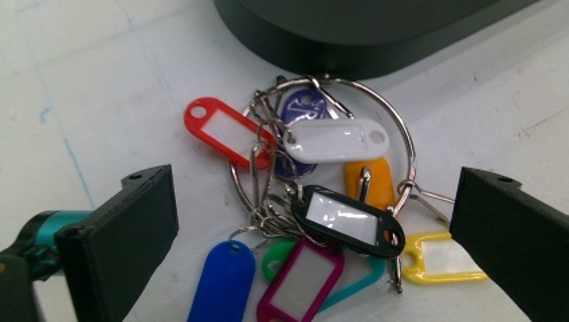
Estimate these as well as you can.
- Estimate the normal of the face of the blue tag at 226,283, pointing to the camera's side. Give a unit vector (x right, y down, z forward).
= (0.04, -0.29, -0.95)
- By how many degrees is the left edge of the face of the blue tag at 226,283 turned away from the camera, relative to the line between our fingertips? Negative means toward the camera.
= -2
